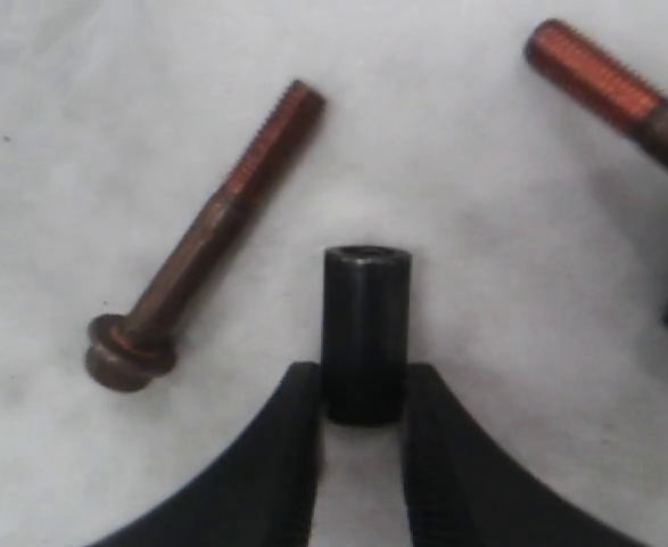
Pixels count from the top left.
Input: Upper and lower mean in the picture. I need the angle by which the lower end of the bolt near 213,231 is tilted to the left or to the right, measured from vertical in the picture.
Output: 35 degrees left
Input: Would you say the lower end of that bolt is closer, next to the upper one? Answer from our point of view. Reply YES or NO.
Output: NO
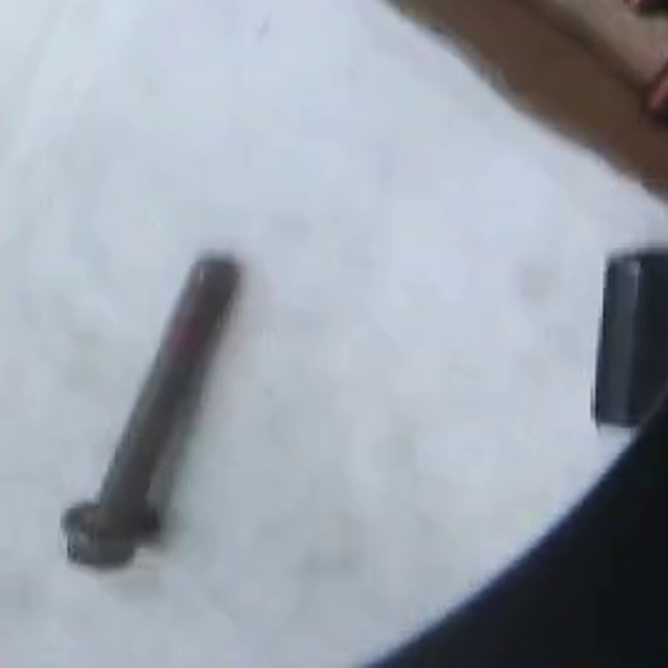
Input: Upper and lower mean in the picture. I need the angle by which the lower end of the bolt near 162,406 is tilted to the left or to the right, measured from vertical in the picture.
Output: 22 degrees left
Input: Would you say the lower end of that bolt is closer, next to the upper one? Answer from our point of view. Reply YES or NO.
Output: NO
